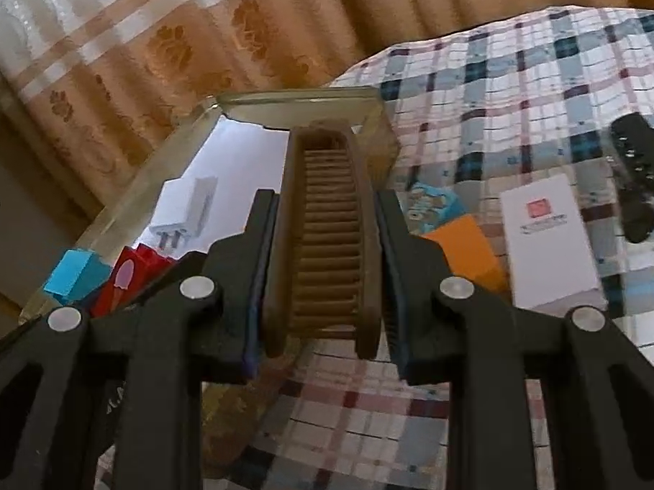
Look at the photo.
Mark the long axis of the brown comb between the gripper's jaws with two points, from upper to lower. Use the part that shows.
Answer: (322, 122) and (326, 359)
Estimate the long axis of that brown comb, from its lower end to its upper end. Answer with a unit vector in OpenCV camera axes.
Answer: [-0.02, -0.78, 0.63]
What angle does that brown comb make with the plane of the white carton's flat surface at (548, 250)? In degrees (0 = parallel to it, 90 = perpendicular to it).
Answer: 2 deg
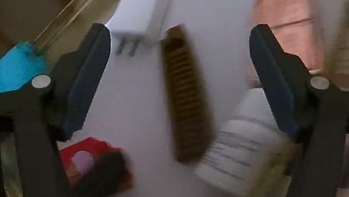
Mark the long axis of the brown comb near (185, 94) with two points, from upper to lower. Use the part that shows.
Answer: (173, 26) and (197, 161)
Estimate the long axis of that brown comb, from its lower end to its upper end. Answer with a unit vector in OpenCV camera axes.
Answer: [-0.13, -0.89, 0.43]
